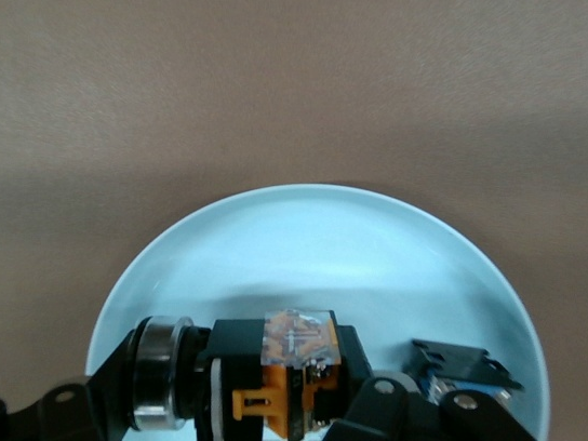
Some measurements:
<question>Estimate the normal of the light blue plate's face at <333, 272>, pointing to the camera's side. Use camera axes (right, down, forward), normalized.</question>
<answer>x=-0.02, y=0.25, z=-0.97</answer>
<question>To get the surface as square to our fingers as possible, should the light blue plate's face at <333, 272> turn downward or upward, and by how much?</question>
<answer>turn it 5° up</answer>
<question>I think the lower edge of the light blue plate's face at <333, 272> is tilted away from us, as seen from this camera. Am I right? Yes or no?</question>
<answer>yes</answer>
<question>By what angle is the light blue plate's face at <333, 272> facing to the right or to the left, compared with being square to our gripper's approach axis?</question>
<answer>4° left</answer>
